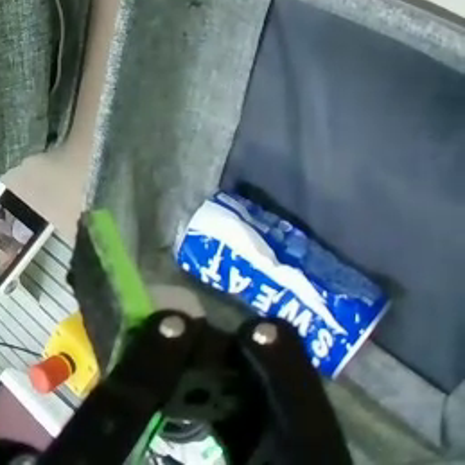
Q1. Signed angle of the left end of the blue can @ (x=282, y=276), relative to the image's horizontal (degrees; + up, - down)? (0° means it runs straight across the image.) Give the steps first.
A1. Ends: left (x=193, y=216); right (x=370, y=335)
Result: 34

